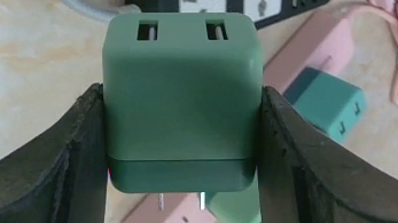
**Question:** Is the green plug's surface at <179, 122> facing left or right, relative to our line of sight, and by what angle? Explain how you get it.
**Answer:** Normal (right, down, forward): (0.05, 0.49, -0.87)
Result: 1 degree right

